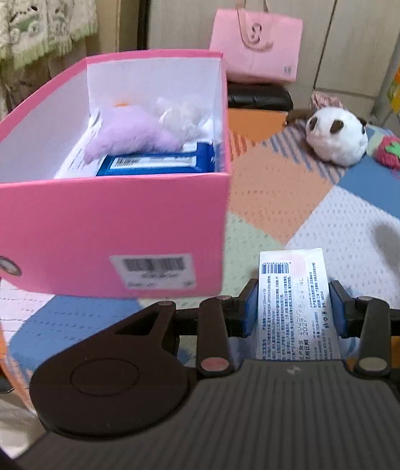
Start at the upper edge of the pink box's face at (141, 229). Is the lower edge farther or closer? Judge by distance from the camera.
Farther.

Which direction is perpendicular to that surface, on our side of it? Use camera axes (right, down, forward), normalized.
(0.01, 0.76, -0.65)

